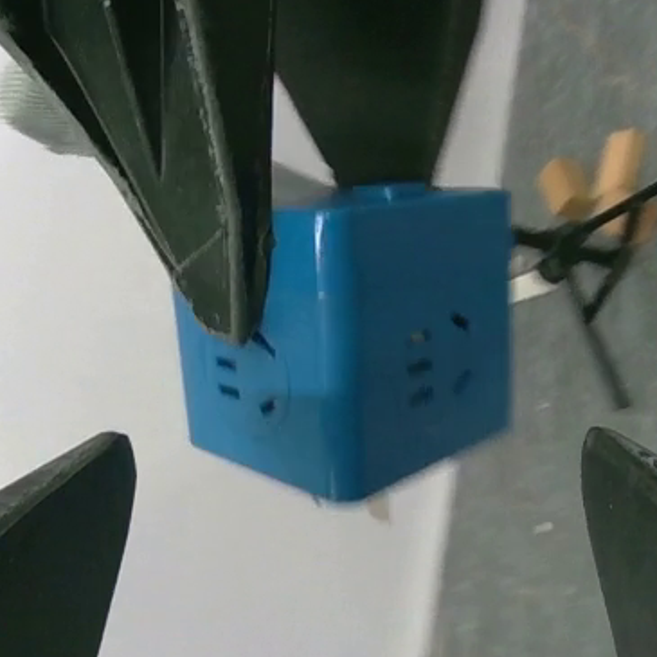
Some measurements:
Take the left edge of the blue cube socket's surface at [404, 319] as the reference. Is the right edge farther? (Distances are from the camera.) yes
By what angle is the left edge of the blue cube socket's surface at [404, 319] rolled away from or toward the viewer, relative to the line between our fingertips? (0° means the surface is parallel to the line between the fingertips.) 39 degrees toward
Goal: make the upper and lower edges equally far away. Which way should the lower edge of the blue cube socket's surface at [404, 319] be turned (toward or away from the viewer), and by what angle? turn it 5 degrees toward the viewer
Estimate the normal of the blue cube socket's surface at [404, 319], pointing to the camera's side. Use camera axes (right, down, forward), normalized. [0.60, 0.07, -0.80]
